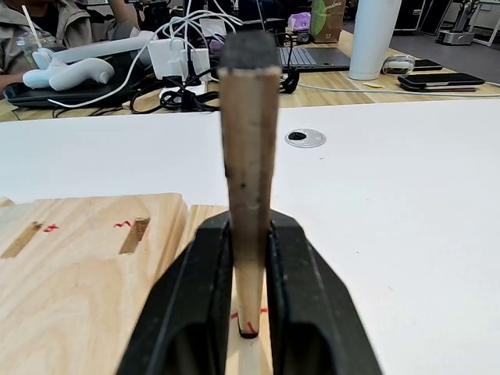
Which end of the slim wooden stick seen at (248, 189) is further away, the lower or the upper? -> Lower
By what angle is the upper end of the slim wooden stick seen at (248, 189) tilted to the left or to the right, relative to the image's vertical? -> 0°
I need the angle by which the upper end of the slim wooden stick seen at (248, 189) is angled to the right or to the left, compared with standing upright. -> Right by 3°
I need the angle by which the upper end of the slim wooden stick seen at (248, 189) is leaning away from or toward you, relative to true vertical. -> Away by 1°
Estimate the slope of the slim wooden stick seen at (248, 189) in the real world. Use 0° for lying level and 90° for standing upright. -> 87°
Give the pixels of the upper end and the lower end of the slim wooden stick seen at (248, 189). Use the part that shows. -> (249, 31) and (248, 337)
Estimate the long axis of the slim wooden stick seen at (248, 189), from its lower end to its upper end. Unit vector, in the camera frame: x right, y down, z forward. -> (0.00, -0.81, -0.59)
